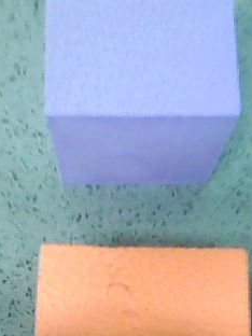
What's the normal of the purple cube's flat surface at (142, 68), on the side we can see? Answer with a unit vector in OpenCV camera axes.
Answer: x=-0.01, y=-0.33, z=-0.94
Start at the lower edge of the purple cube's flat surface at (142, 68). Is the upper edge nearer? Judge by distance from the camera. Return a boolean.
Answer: False
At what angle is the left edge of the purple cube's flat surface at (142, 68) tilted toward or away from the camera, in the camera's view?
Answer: Toward the camera by 2°
